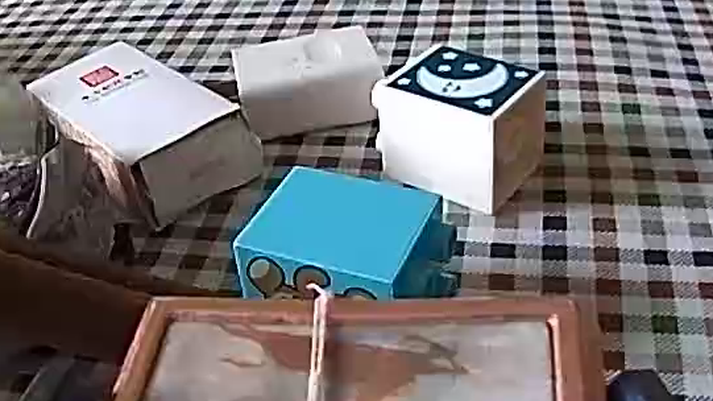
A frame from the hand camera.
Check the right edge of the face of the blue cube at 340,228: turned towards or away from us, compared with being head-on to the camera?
towards

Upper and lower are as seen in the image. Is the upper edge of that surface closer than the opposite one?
nope

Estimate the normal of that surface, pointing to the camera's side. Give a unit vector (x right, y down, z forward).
[-0.08, -0.78, -0.63]

